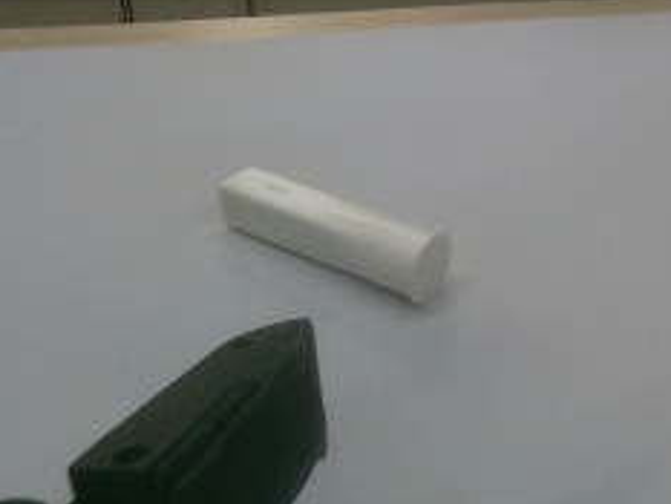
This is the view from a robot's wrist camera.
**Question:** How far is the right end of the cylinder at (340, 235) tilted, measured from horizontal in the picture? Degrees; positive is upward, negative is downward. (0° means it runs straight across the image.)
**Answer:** -21

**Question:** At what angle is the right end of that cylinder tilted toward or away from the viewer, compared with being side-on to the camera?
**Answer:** 36° toward

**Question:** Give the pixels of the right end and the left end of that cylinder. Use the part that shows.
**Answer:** (448, 278) and (219, 187)

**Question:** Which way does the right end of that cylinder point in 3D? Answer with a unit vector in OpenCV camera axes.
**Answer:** [0.76, 0.31, -0.57]

